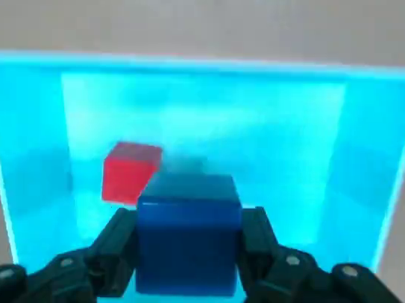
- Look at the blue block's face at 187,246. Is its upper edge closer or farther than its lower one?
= closer
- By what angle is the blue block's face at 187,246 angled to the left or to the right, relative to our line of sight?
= to the left by 5 degrees
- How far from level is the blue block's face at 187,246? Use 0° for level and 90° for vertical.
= 13 degrees
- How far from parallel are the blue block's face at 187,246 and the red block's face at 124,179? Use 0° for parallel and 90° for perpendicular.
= 12 degrees
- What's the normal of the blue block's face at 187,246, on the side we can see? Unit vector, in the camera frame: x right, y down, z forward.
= x=-0.03, y=0.16, z=-0.99
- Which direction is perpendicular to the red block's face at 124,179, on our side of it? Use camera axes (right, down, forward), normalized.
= x=-0.02, y=0.37, z=-0.93
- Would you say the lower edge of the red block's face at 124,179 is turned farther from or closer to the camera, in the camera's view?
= farther from the camera
